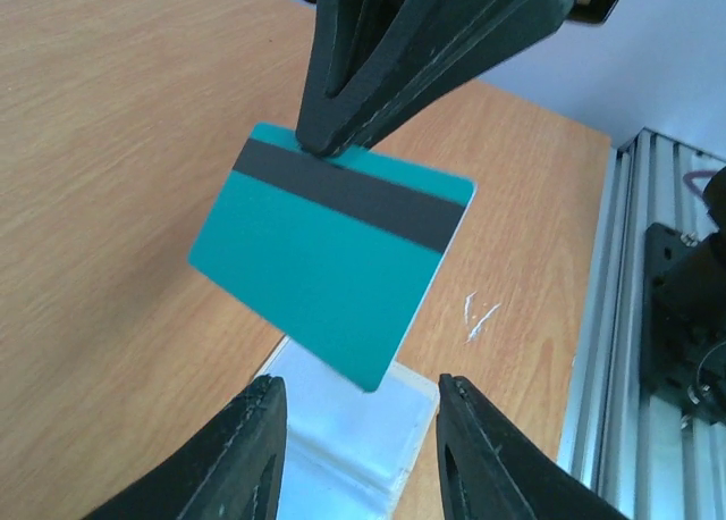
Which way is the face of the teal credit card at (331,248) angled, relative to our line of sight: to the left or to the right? left
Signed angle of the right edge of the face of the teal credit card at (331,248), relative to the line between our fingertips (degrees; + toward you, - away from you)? 30
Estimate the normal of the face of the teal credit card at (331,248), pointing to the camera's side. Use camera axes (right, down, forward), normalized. [-0.50, -0.27, -0.82]
